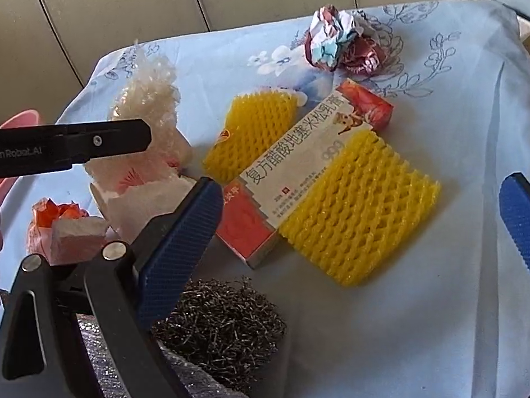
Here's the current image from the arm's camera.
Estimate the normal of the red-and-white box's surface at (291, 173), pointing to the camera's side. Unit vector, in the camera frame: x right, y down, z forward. [-0.15, -0.39, -0.91]
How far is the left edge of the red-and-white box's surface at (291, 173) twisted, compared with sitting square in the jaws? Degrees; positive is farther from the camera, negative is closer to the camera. -4
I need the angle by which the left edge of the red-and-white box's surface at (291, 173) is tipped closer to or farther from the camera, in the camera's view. 6° farther
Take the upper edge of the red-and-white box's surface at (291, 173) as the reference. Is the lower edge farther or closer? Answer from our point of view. closer
